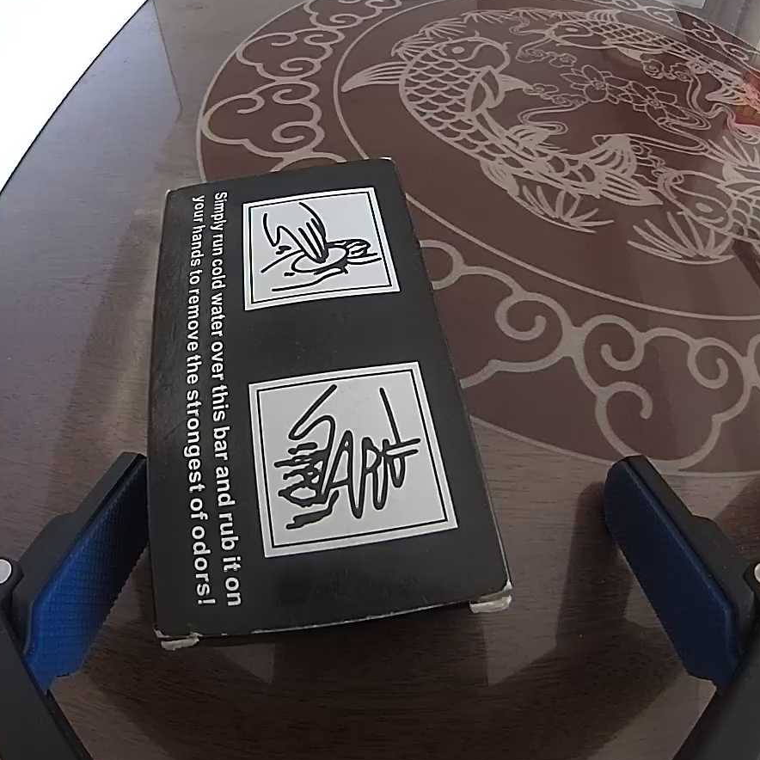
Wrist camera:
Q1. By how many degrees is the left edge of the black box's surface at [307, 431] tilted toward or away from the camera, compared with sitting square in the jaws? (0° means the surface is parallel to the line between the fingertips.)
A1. 1 degree away

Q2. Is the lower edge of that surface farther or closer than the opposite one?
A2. Closer

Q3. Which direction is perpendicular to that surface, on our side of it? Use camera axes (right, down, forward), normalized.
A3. x=0.00, y=-0.45, z=-0.90

